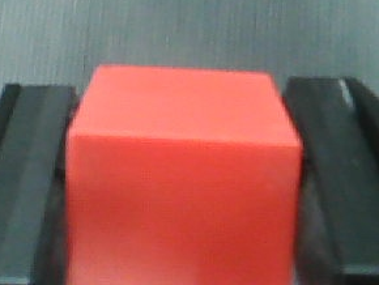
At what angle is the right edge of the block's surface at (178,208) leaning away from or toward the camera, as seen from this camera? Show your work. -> Normal (right, down, forward): x=0.03, y=0.49, z=-0.87
Result: Away from the camera by 1 degree
